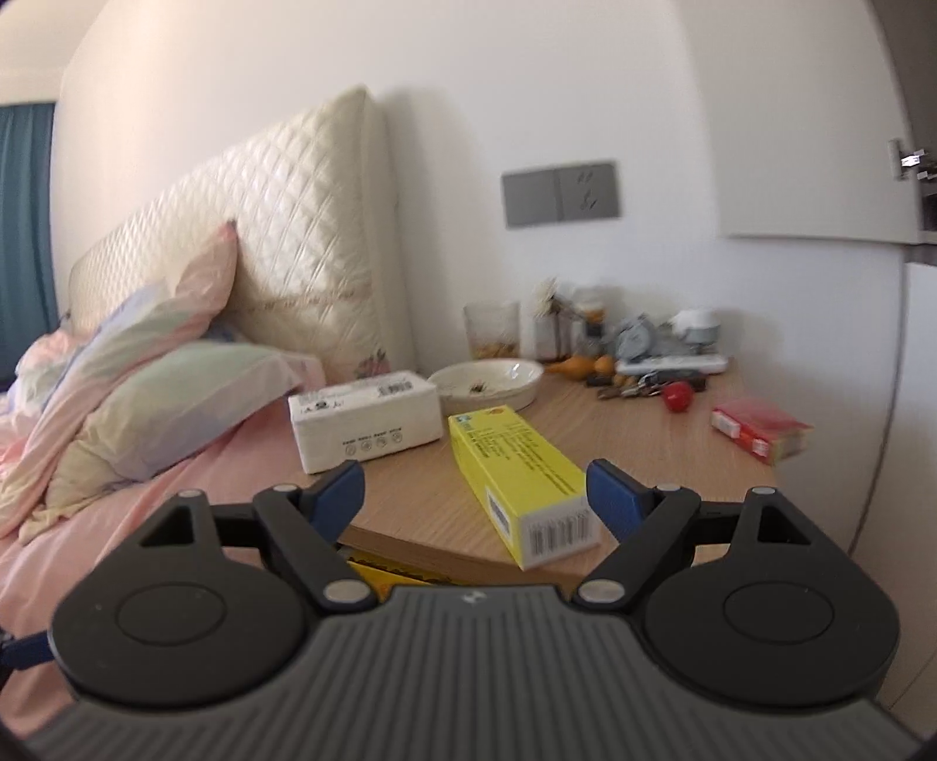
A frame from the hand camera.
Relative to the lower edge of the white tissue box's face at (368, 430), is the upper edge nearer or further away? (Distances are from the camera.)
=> Nearer
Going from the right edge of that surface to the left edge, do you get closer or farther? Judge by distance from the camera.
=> Closer
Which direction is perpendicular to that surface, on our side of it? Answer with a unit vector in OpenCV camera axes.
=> (0.43, 0.17, -0.88)
